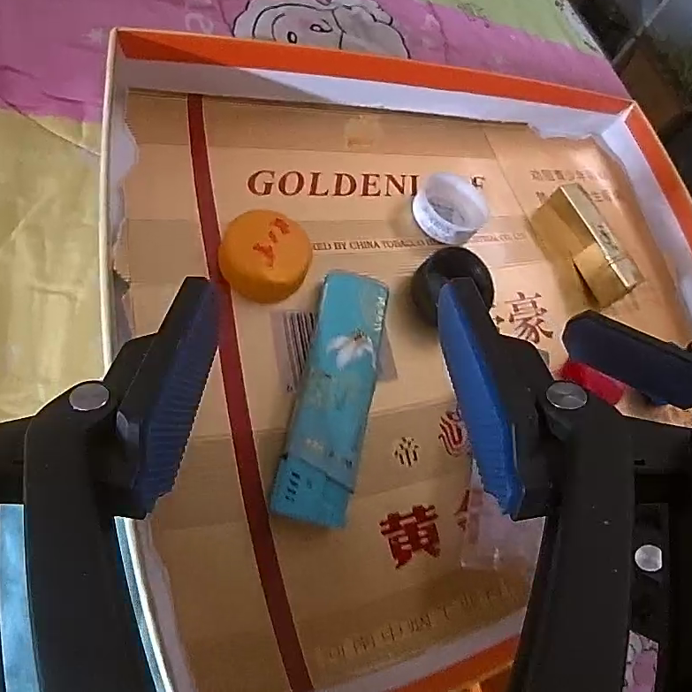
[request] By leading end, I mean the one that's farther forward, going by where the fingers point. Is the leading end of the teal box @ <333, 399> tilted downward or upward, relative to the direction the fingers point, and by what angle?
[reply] 35° upward.
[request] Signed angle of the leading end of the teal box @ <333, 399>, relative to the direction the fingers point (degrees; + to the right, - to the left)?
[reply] 15
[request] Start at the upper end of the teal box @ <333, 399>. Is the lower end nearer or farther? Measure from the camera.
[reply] Nearer.
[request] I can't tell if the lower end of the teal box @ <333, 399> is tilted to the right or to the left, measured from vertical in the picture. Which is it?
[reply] To the left.
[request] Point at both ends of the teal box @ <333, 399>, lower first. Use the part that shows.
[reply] <304, 522> and <360, 275>
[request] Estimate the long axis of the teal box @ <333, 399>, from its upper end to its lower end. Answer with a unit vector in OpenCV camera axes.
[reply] (-0.19, 0.93, -0.32)
